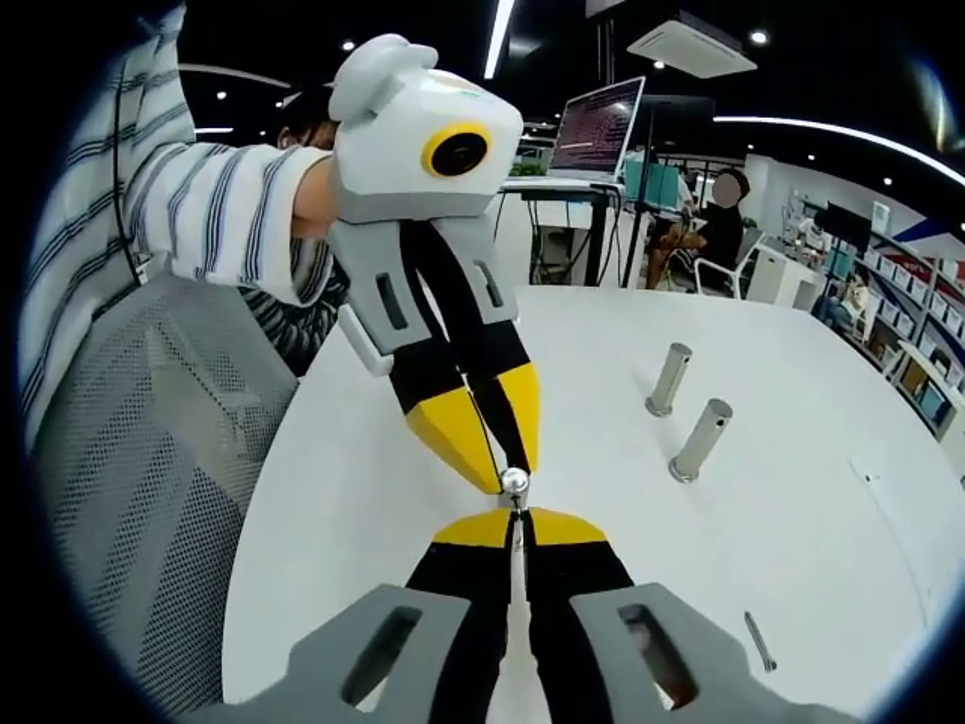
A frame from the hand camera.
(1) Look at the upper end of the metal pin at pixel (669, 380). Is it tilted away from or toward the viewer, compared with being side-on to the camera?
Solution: Toward
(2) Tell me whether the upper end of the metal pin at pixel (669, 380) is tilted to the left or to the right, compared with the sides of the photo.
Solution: Right
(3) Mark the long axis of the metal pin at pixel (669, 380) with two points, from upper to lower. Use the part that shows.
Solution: (682, 344) and (654, 415)
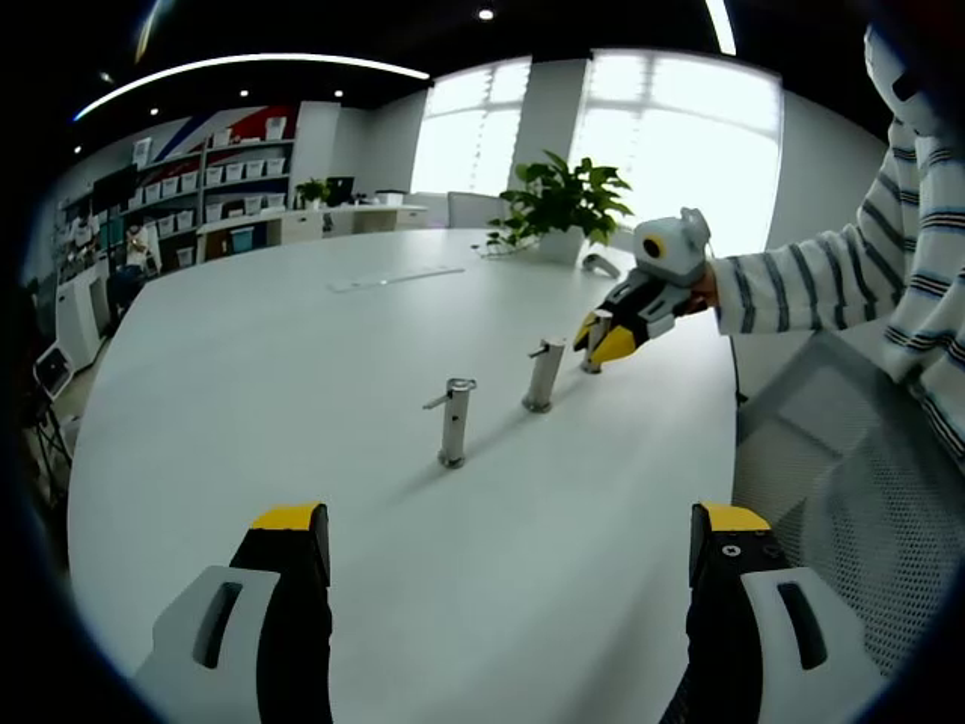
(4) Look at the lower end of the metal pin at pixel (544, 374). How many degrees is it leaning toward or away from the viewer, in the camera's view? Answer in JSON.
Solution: {"direction": "away", "degrees": 32}
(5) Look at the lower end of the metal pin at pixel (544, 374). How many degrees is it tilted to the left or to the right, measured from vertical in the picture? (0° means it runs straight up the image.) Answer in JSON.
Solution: {"direction": "left", "degrees": 15}
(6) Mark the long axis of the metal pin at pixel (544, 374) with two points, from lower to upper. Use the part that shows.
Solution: (534, 411) and (554, 337)
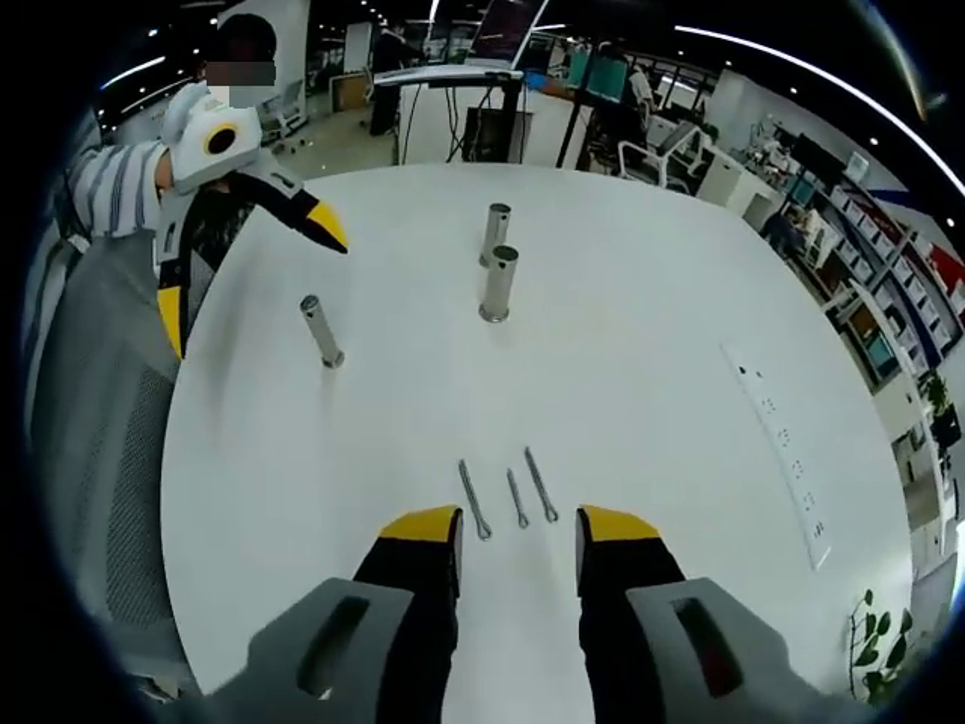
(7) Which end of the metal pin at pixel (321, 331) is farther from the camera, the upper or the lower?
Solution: Lower
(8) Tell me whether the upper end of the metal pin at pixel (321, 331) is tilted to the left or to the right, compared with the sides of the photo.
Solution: Left
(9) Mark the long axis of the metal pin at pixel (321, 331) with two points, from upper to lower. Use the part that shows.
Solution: (306, 296) and (337, 367)
